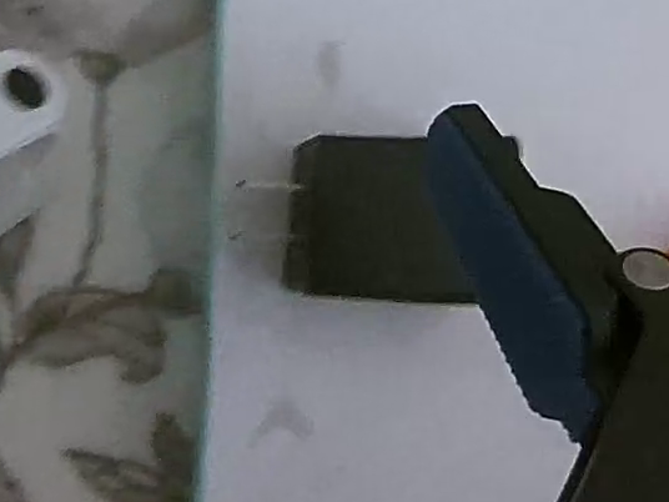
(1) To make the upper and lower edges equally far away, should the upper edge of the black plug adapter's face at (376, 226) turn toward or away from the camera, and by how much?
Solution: 0 deg.
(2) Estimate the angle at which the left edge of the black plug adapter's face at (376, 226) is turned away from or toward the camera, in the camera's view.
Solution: Toward by 19 deg.
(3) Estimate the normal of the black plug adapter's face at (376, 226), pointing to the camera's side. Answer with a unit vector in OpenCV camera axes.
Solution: (0.27, 0.04, -0.96)
